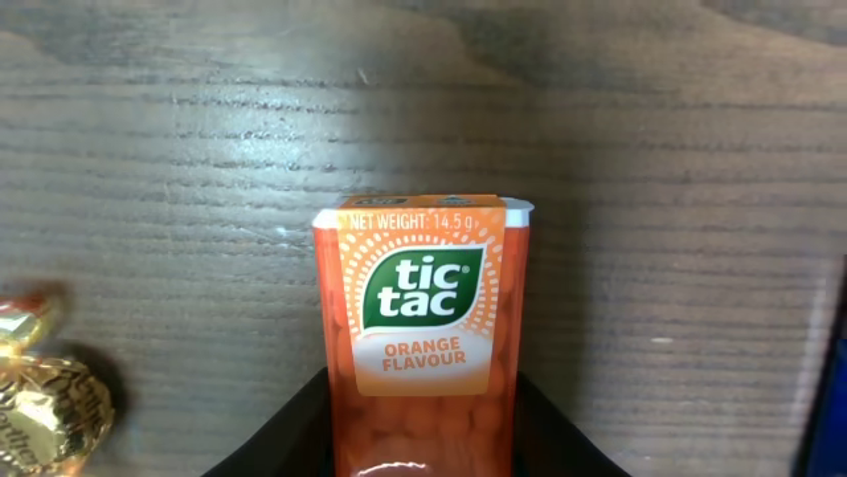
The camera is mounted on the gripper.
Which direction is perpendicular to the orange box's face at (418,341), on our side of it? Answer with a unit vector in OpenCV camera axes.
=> [0.03, 0.16, -0.99]
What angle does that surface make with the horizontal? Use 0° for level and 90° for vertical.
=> 4°.
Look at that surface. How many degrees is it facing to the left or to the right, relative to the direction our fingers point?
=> 5° to the right.
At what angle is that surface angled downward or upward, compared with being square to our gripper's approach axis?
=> 17° upward.
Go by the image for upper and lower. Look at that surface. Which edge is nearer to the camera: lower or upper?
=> The upper edge.
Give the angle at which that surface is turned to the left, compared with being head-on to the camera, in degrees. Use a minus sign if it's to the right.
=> -1
